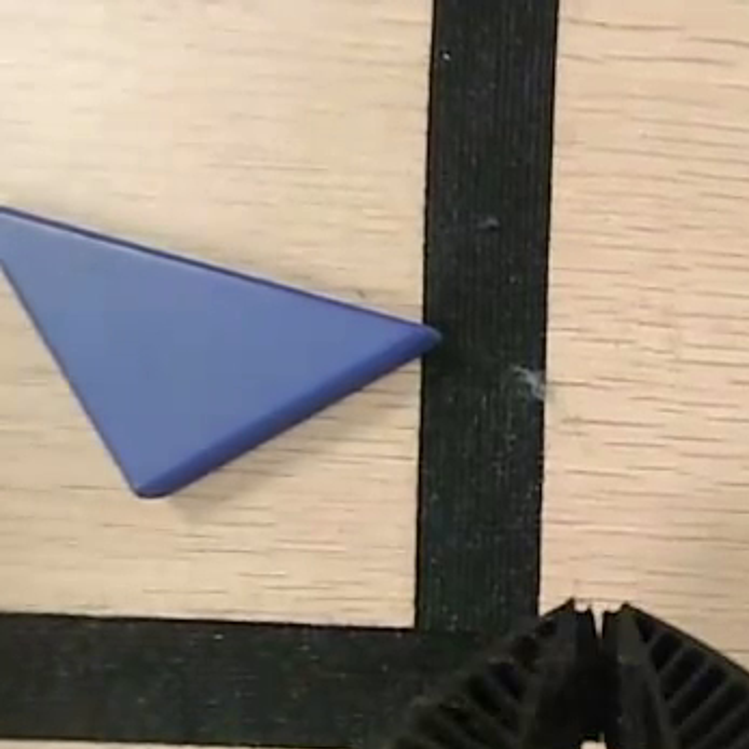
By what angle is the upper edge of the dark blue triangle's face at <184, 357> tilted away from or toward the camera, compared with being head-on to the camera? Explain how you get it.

Normal (right, down, forward): (-0.24, -0.11, -0.96)
Result: Away by 7 degrees.

